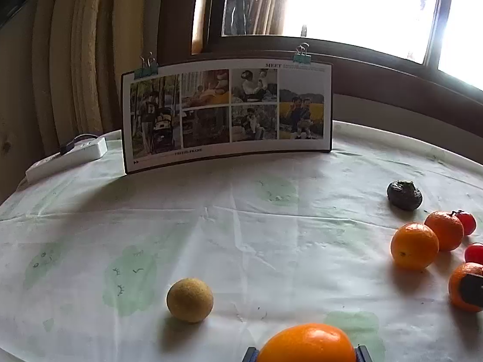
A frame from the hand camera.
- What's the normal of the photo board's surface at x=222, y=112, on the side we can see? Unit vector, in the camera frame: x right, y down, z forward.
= x=0.16, y=0.13, z=-0.98
